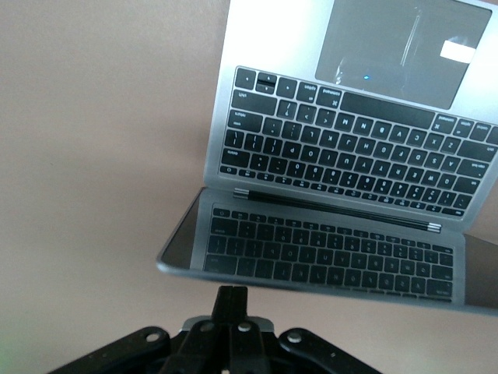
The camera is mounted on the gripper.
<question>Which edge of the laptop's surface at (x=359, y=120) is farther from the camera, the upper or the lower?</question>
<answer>lower</answer>
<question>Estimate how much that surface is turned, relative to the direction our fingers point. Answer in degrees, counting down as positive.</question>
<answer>17</answer>
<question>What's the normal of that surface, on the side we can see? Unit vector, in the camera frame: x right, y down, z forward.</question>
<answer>[0.02, 0.37, -0.93]</answer>
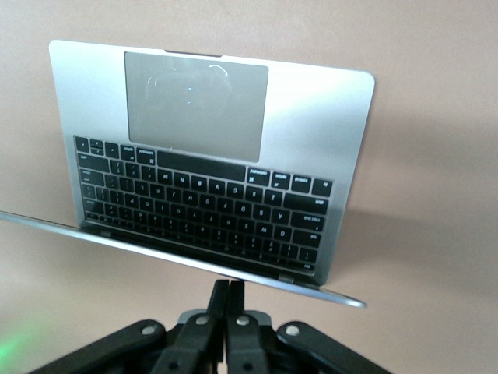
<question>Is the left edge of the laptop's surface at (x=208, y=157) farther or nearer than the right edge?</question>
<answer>farther</answer>
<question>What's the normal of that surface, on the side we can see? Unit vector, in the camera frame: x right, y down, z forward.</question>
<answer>[-0.25, 0.36, -0.90]</answer>
